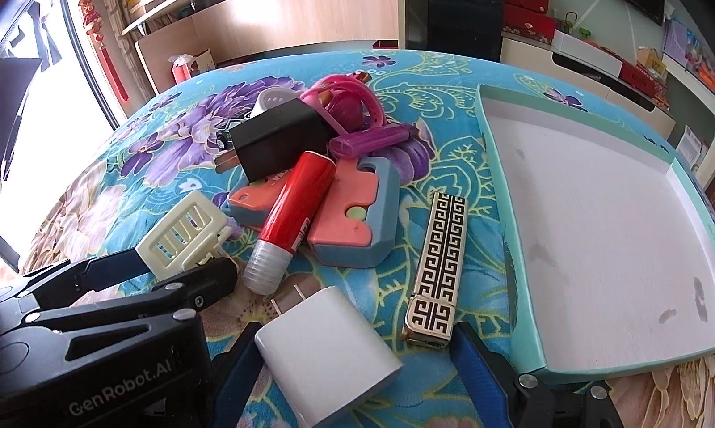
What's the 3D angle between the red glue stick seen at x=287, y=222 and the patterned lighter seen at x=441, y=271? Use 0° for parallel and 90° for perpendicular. 23°
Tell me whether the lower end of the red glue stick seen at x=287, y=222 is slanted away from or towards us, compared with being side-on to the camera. towards
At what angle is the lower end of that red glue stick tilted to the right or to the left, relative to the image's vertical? 27° left
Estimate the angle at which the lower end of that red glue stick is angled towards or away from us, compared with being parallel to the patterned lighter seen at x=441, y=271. 23° away
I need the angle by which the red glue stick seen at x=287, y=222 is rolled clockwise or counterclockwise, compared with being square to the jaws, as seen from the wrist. 26° CW
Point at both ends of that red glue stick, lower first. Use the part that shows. x=254, y=292 and x=323, y=155
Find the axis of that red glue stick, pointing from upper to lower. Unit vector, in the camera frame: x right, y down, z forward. (-0.41, 0.87, -0.29)
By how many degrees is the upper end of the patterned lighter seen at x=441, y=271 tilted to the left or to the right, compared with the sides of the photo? 9° right
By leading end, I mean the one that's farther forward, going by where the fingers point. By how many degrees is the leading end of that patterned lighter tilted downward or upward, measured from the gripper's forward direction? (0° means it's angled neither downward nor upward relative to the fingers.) 41° up
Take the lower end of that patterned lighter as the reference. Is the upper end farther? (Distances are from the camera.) yes
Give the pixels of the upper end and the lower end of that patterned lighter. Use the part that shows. x=451, y=194 and x=426, y=346
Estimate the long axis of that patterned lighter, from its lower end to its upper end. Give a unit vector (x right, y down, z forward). (0.30, -0.71, 0.64)
